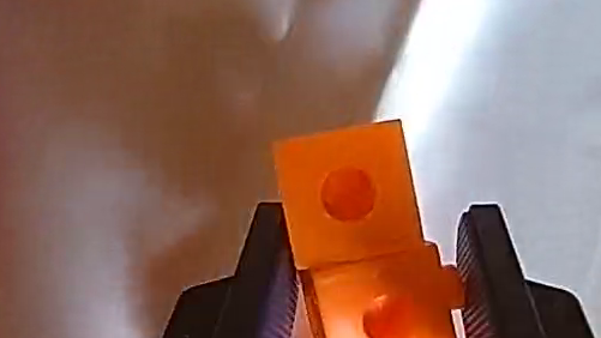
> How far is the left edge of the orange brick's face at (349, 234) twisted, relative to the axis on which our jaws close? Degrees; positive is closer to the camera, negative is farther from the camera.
-1
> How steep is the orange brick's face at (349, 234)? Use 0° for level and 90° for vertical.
7 degrees
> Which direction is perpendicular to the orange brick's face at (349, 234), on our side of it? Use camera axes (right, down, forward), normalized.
x=-0.11, y=-0.21, z=-0.97
